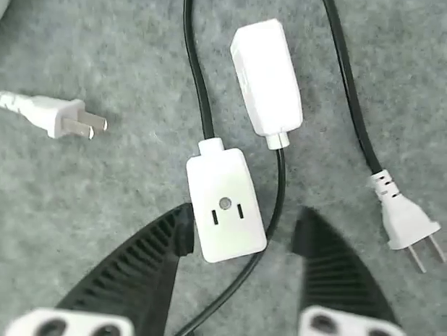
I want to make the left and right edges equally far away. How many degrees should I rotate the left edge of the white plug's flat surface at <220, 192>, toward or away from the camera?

Turn it 1 degree away from the camera.

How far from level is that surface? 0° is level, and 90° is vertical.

13 degrees.

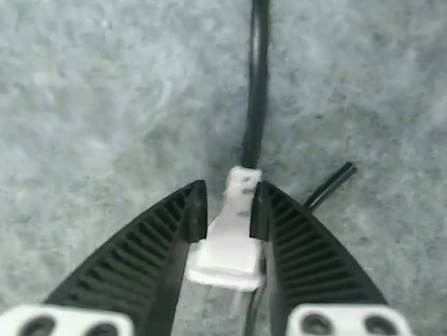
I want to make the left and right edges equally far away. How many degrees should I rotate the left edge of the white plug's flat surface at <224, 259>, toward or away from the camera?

Turn it 7 degrees toward the camera.

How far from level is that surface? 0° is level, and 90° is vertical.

10 degrees.

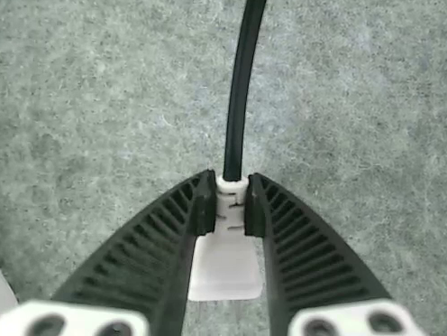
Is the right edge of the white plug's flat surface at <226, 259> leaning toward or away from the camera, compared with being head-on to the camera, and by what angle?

1 degree toward.

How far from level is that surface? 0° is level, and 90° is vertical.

26 degrees.

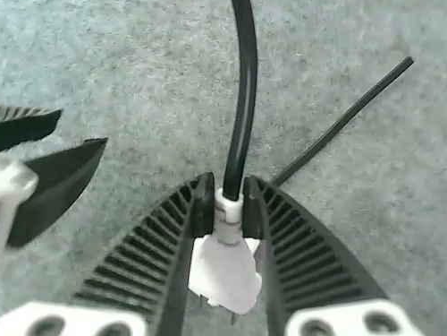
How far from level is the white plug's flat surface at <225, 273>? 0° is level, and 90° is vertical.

46 degrees.

